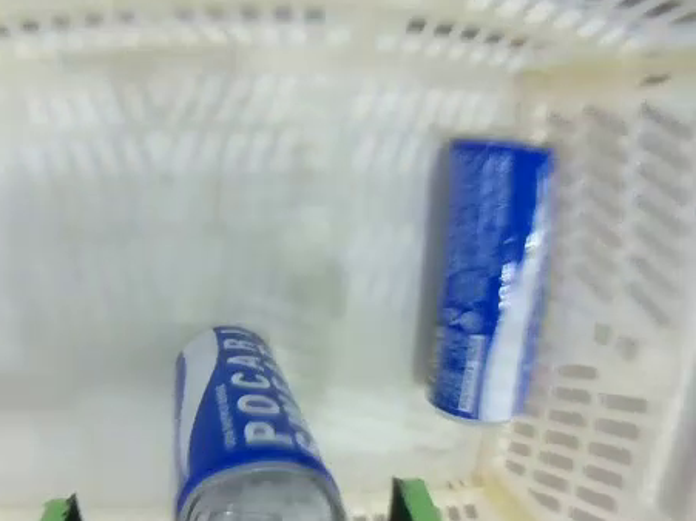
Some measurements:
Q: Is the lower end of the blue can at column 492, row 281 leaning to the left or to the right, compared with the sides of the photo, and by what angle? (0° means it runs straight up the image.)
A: 7° left
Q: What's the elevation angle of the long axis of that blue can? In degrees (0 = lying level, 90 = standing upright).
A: 1°
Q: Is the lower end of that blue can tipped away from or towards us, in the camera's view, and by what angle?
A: 10° away
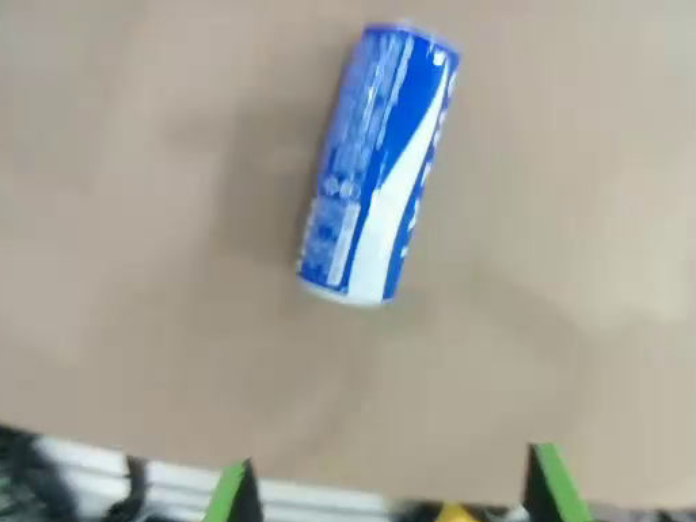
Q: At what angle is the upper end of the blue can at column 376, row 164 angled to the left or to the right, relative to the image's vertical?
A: 13° right
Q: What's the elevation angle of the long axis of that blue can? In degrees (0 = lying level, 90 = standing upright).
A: 1°
